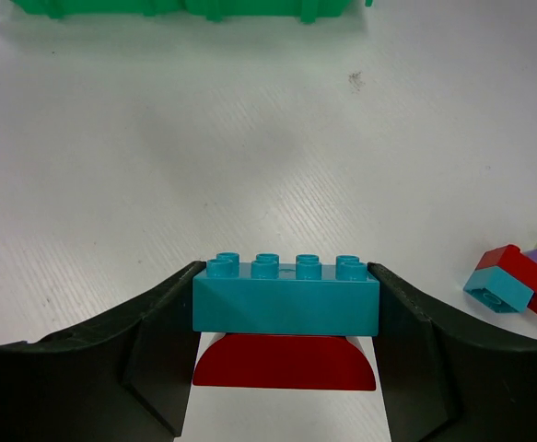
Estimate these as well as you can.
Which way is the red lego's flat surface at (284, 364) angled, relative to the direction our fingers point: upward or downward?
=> up
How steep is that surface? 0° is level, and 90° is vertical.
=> 21 deg
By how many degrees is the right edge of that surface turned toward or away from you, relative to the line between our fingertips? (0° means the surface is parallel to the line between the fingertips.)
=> 0 deg
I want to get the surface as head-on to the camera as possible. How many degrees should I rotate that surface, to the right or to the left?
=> turn it 2 deg right
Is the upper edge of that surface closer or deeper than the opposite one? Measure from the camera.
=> closer
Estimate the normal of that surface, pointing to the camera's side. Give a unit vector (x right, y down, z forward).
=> (-0.07, 0.10, -0.99)
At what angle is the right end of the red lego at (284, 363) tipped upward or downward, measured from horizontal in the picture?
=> 3 deg down
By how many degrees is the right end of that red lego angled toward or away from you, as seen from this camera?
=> 0 deg
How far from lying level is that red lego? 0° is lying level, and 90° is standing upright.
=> 2 deg
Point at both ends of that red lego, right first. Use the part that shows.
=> (374, 367) and (195, 359)
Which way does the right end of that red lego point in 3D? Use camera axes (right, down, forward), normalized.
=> (1.00, 0.04, -0.06)
